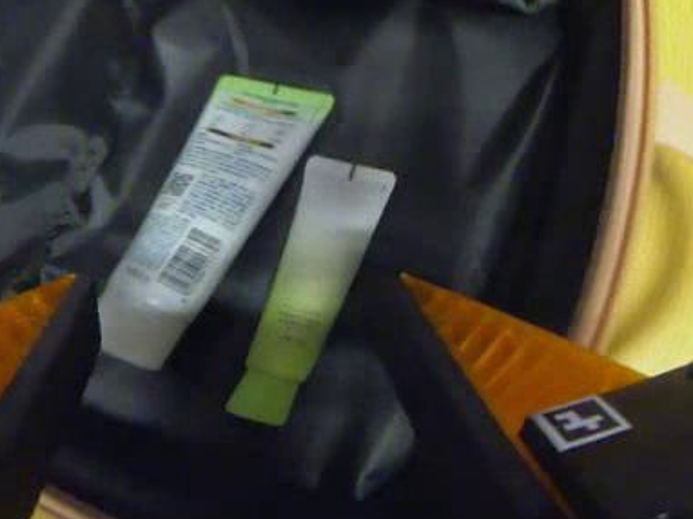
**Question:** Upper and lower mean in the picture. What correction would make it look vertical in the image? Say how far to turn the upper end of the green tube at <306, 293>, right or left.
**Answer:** turn it left by 20°

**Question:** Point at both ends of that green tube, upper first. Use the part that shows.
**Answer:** <350, 162> and <254, 420>

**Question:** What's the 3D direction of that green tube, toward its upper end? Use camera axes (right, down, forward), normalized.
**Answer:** [0.26, -0.95, 0.15]

